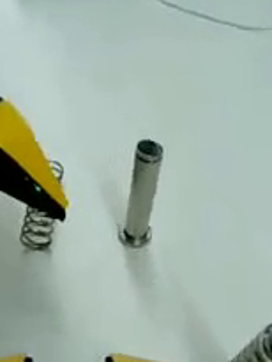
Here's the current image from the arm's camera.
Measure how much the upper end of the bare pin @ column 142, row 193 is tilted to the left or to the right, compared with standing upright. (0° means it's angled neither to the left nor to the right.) 0 degrees
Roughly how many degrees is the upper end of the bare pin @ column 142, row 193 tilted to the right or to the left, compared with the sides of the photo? to the right by 10 degrees
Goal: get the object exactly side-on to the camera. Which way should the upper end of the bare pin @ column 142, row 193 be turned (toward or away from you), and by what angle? turn it away from me by 48 degrees
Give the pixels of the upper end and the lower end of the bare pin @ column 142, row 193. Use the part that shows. column 151, row 140 and column 132, row 247
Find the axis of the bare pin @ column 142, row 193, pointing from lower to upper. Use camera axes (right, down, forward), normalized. (0.10, -0.70, -0.71)
